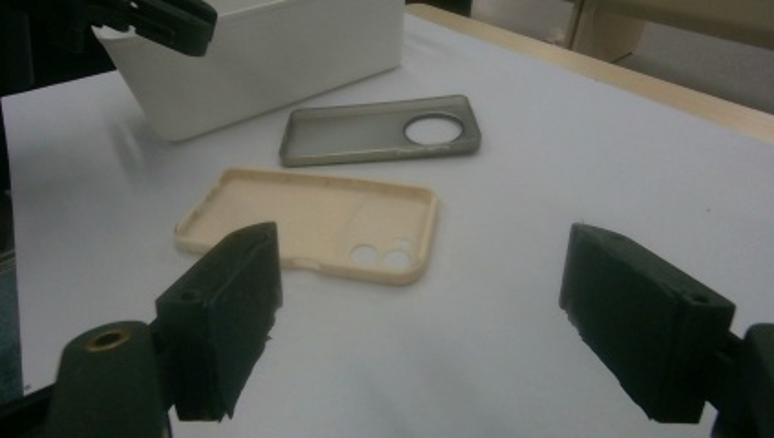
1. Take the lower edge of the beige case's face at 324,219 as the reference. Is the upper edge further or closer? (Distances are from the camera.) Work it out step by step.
Normal (right, down, forward): (-0.05, -0.72, -0.69)
Result: Further
